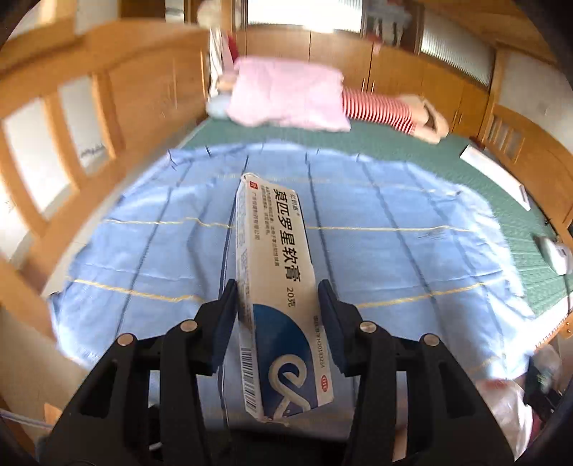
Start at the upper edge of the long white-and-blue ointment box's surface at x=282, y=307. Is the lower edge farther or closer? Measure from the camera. closer
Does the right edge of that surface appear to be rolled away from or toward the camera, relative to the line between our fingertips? away
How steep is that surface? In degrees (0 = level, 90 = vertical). 24 degrees
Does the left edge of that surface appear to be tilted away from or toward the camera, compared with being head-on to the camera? toward
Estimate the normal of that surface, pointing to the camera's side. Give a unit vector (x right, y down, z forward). x=0.43, y=-0.53, z=-0.73
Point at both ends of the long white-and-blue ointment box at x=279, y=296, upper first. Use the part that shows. x=268, y=171 and x=290, y=419
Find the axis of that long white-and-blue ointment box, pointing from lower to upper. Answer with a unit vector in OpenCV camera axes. x=-0.10, y=-0.84, z=0.54
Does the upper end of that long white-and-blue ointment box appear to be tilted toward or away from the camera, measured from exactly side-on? away
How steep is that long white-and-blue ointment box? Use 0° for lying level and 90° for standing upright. 11 degrees
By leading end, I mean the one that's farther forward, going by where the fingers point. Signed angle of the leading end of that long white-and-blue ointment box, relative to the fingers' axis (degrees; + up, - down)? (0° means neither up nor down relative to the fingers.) 41
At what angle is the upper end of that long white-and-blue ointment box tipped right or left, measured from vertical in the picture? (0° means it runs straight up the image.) 5 degrees left
